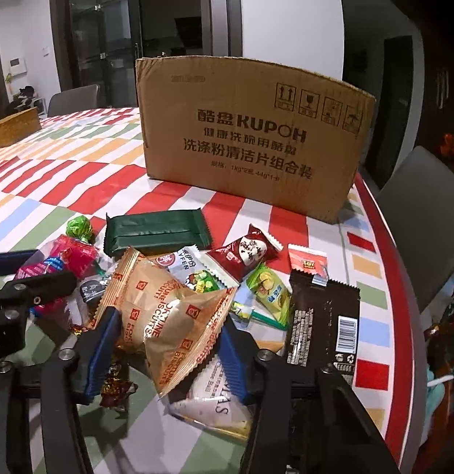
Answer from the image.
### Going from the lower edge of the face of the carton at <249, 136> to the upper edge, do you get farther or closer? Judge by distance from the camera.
Closer.

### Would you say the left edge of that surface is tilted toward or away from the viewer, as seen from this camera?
Away.

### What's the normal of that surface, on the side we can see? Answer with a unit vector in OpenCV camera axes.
[-0.25, 0.67, -0.70]

